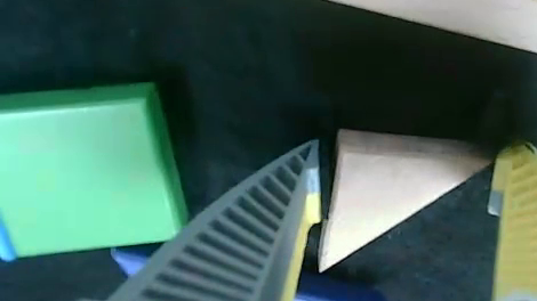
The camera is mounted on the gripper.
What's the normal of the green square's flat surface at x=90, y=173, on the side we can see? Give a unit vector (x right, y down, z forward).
[-0.07, 0.54, -0.84]

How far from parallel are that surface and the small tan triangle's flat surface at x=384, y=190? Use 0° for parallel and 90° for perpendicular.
3 deg

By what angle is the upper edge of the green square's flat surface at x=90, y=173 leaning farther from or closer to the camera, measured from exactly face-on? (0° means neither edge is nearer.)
37 deg closer to the camera

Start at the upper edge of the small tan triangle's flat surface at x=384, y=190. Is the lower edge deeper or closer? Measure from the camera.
Deeper

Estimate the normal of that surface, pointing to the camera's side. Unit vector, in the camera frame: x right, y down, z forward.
[-0.05, 0.58, -0.81]

